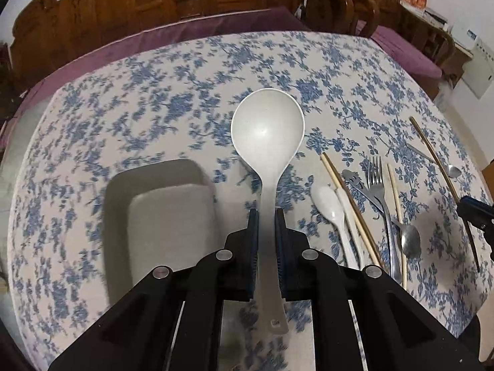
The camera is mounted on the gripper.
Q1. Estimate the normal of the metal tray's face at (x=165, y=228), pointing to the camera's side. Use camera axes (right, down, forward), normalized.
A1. [0.00, -0.41, -0.91]

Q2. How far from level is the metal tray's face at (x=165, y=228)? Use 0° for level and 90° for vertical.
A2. 2 deg

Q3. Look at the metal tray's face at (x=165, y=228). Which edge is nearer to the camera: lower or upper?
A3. lower

